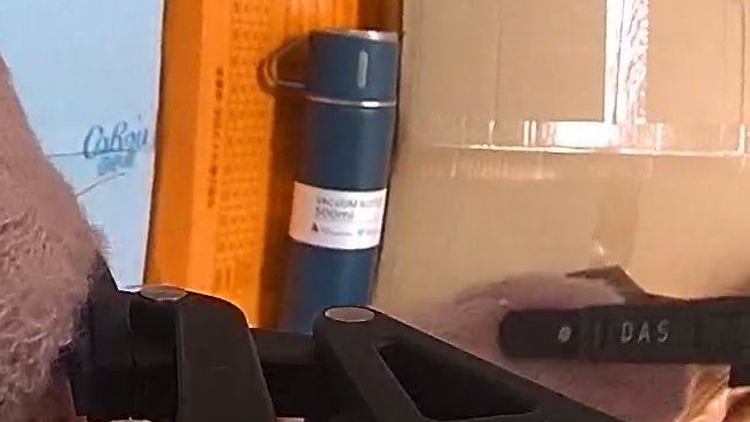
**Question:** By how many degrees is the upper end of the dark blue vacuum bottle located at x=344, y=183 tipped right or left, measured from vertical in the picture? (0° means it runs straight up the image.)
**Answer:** Right by 5 degrees

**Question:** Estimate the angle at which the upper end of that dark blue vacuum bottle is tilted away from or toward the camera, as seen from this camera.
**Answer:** Toward by 11 degrees

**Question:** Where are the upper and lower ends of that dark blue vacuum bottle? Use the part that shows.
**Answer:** x=354, y=30 and x=325, y=335

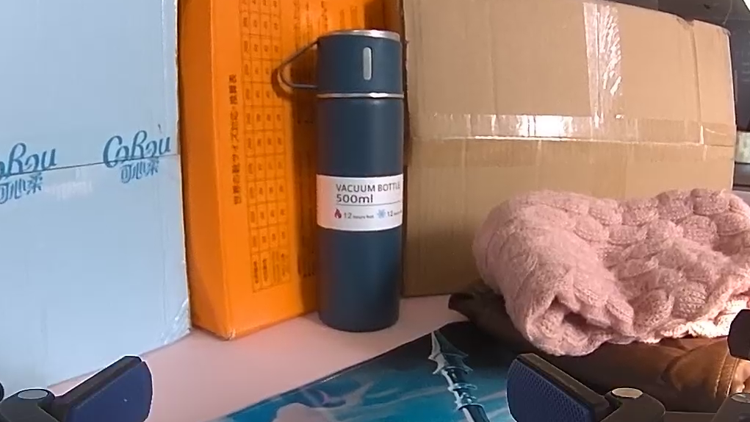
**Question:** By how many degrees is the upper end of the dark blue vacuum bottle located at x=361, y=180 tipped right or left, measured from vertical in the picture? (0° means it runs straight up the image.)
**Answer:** 0 degrees

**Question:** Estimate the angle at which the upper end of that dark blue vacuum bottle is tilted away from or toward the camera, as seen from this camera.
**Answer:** Toward by 8 degrees

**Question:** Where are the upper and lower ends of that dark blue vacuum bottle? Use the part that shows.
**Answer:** x=361, y=29 and x=360, y=331

